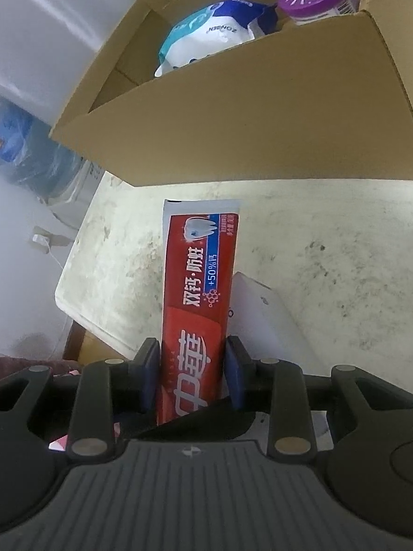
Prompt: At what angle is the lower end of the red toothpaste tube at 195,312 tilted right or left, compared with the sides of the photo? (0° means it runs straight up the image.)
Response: Left by 4 degrees

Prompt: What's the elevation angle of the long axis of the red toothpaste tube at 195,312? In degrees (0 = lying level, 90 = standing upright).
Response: 17 degrees

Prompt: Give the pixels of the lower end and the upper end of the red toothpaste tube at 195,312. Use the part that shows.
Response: 186,426 and 203,197

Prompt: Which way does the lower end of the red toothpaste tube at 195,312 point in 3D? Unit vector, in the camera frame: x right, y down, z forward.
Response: x=-0.07, y=1.00, z=0.05

